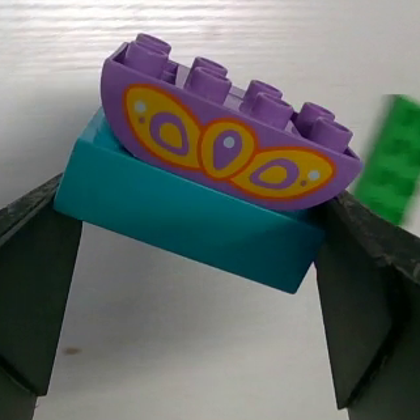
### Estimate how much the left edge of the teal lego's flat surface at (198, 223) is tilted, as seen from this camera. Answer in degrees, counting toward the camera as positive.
-2

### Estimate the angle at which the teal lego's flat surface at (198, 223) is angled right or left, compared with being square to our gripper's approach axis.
0°

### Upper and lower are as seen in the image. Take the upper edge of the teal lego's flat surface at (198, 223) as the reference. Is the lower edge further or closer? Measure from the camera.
further

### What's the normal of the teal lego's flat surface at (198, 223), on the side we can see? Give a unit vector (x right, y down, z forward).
(-0.01, 0.50, -0.86)

